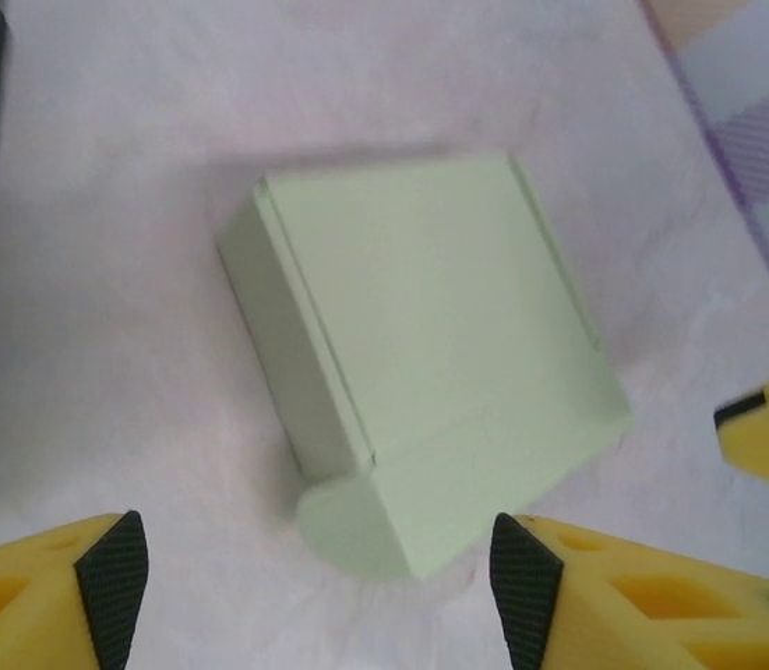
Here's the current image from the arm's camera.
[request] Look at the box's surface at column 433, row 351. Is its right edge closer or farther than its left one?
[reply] Farther.
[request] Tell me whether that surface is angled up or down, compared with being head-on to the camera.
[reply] Up.
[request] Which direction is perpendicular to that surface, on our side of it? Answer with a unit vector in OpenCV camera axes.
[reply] (0.58, -0.29, -0.76)
